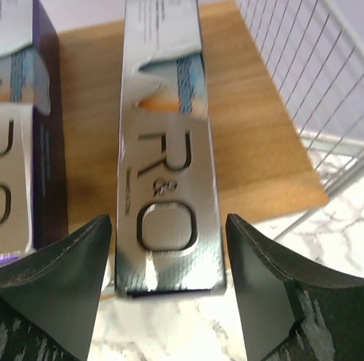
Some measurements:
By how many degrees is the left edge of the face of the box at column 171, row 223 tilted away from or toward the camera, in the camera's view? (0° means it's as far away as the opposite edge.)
away by 2 deg

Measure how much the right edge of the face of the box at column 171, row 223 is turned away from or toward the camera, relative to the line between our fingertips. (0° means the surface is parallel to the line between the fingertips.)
toward by 1 deg

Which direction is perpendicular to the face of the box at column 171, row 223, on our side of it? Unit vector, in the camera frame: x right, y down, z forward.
[-0.01, -0.27, -0.96]

